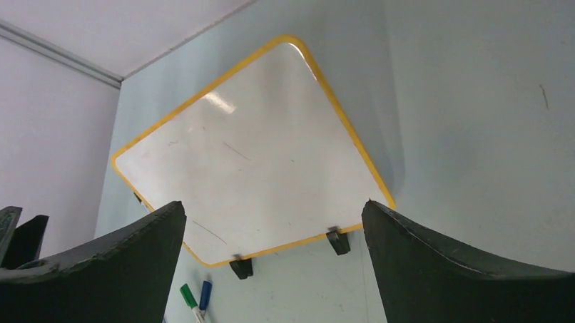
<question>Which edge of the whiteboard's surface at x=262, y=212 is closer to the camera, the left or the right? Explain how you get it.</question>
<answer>Normal (right, down, forward): [-0.26, 0.45, -0.85]
Result: the right edge</answer>
